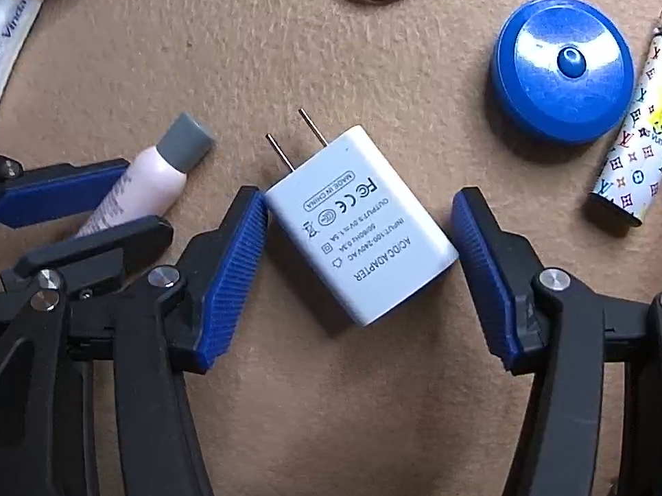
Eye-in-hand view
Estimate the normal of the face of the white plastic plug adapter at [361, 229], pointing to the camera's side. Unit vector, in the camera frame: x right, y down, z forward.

x=-0.17, y=0.08, z=-0.98

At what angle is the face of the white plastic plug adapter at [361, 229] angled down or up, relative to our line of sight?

Down by 2 degrees

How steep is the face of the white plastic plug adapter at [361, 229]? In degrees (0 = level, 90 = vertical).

1 degree

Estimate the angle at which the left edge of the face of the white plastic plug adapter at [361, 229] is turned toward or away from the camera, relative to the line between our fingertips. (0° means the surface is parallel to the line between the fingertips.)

Away by 6 degrees

